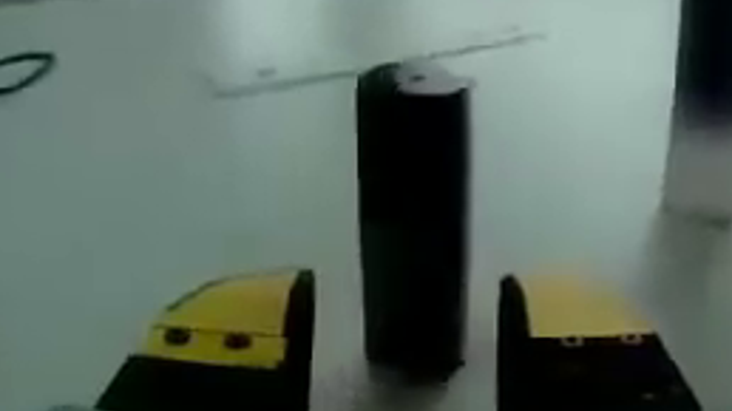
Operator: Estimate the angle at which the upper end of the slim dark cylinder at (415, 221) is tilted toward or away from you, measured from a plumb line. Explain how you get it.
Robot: Ends: upper (415, 63); lower (413, 378)
Axis, lower to upper (right, down, forward): [-0.03, -0.86, -0.51]
Up: [-0.06, -0.87, -0.48]
Result: 2° toward.
